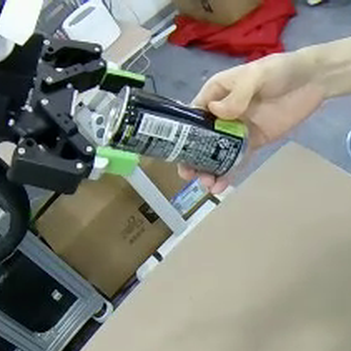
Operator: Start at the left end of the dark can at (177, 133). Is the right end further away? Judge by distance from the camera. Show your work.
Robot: Ends: right (243, 154); left (111, 114)
Axis, left to right (right, down, forward): (0.88, 0.26, 0.40)
Result: yes
